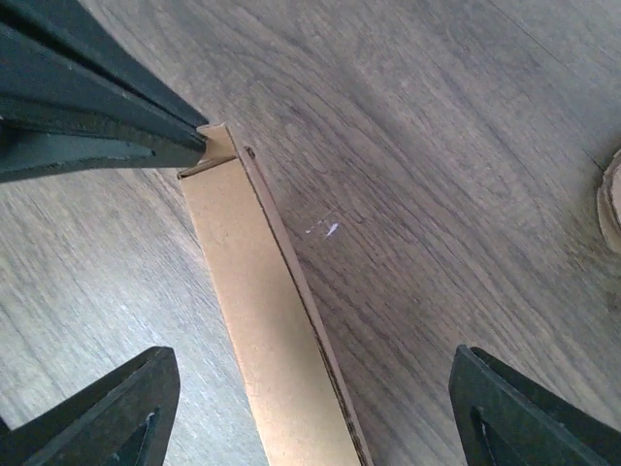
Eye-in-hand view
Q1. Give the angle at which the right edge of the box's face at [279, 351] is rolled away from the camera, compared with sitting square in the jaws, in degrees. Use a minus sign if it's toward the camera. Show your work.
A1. Normal (right, down, forward): x=-0.10, y=-0.12, z=-0.99
Line between the fingertips: x=1.00, y=0.00, z=-0.01
Result: -5

